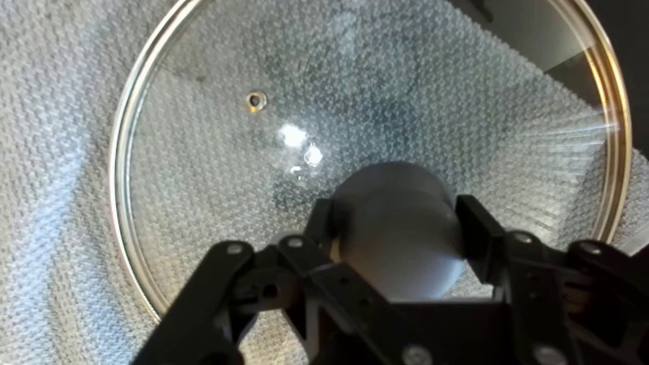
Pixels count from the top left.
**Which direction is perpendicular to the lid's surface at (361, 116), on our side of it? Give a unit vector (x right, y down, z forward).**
x=0.06, y=0.26, z=-0.96

